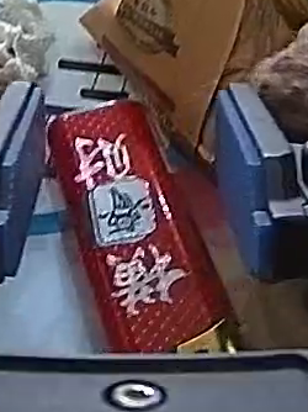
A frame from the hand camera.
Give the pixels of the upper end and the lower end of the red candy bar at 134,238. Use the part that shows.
90,105 and 179,369
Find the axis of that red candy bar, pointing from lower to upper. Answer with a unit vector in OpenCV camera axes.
(-0.27, -0.76, 0.60)
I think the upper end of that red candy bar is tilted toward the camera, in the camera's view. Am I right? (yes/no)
no
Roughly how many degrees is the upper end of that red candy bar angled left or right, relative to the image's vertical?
left by 19°
